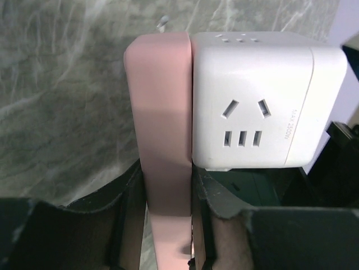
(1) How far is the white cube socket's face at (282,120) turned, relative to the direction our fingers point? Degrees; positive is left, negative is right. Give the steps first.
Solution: Normal (right, down, forward): [-0.03, 0.48, -0.88]
Fingers: [0.01, -0.77, 0.64]
Result: 1
